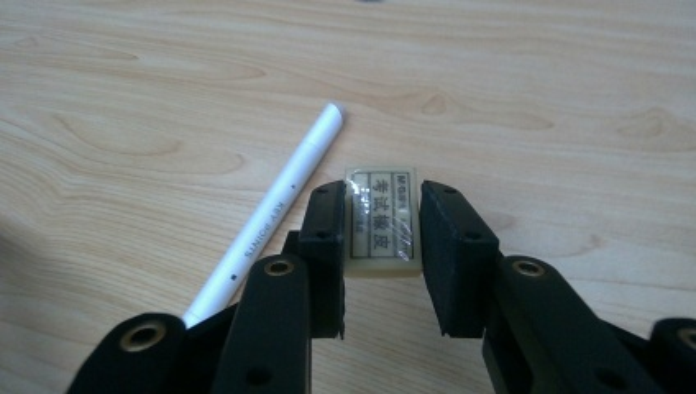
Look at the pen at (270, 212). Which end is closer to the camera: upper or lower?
Lower
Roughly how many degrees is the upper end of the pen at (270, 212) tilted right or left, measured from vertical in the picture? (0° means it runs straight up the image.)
33 degrees right
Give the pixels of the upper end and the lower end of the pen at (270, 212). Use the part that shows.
(339, 106) and (192, 329)
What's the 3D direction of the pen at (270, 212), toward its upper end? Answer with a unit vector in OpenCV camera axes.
(0.48, -0.82, 0.32)
